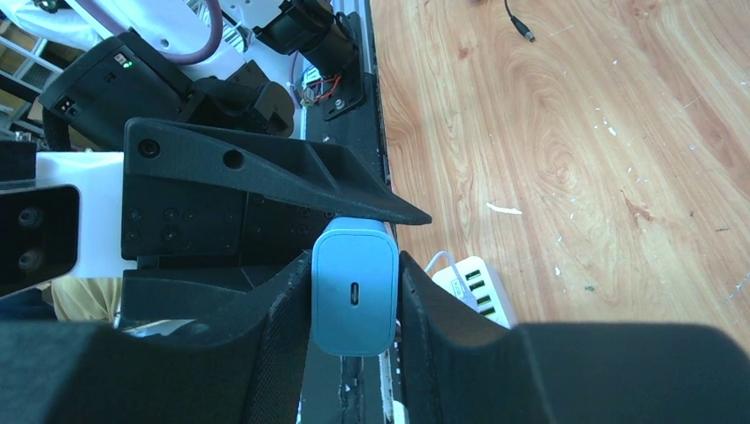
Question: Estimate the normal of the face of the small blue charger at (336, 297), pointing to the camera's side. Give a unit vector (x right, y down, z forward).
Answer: x=0.00, y=0.07, z=-1.00

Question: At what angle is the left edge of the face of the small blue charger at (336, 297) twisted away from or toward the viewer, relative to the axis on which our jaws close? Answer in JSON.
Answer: {"direction": "none", "degrees": 0}

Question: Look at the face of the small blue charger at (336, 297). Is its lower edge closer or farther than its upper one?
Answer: Farther.

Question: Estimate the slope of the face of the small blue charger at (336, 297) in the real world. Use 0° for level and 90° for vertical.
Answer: 44°.

